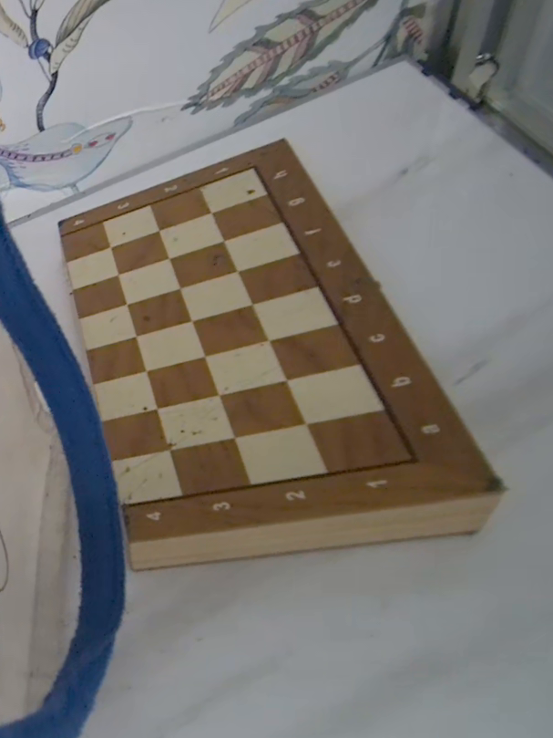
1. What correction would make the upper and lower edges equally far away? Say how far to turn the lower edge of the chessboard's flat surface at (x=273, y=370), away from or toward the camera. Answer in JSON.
{"turn": "away", "degrees": 41}
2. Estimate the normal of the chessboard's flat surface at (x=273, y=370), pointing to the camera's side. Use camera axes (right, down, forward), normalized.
x=0.03, y=-0.65, z=-0.76
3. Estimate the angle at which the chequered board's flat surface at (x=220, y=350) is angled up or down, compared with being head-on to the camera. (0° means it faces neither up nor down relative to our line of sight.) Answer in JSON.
{"direction": "up", "degrees": 42}
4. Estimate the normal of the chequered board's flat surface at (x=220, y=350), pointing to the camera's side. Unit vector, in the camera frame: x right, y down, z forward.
x=0.02, y=-0.65, z=-0.76
